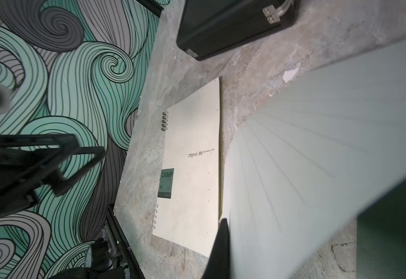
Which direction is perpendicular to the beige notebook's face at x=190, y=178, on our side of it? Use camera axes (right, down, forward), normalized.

[-0.76, -0.19, -0.62]

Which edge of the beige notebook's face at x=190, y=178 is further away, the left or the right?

left

